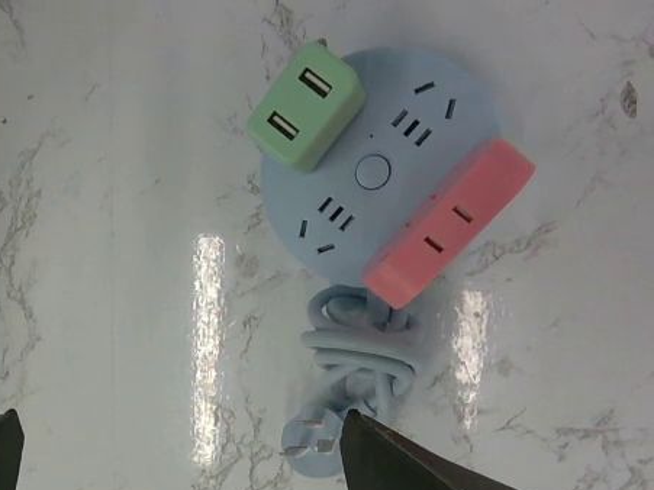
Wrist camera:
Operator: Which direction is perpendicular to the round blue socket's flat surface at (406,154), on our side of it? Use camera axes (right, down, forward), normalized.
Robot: [-0.14, 0.01, -0.99]
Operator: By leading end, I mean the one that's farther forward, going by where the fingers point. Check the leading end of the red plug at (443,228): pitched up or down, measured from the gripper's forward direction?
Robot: Up
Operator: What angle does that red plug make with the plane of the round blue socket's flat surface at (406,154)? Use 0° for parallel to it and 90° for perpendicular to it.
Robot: 0 degrees
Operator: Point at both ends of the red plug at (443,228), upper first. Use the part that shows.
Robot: (518,151) and (377,296)
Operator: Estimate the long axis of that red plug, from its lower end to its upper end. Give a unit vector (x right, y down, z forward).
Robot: [0.66, -0.75, -0.11]
